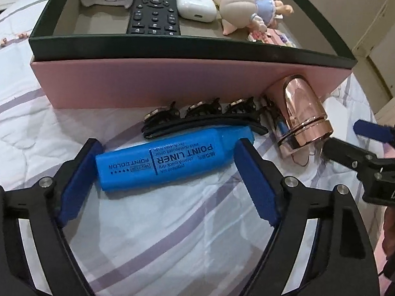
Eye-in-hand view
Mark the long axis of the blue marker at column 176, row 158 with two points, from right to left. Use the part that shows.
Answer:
column 252, row 132 and column 98, row 176
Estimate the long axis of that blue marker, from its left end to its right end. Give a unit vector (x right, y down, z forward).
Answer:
(0.88, -0.27, 0.39)
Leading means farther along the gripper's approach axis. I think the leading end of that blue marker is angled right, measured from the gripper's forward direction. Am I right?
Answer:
Yes.
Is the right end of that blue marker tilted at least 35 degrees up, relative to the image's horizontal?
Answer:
No.
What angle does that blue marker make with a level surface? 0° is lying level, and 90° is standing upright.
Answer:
1 degree.
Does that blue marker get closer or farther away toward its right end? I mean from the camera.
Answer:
Farther away.
